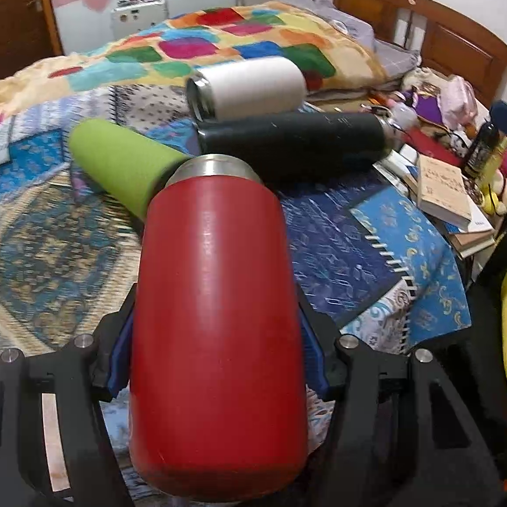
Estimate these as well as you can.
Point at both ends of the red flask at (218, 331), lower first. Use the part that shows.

(219, 501) and (216, 155)

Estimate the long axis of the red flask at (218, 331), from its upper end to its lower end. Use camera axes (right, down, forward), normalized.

x=0.08, y=0.89, z=-0.46

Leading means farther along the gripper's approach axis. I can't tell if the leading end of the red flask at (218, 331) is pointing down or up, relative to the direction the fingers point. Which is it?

Up.

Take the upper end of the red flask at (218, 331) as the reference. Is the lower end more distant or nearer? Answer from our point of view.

Nearer.

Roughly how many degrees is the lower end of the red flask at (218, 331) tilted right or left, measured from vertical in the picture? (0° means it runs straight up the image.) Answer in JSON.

{"direction": "right", "degrees": 1}

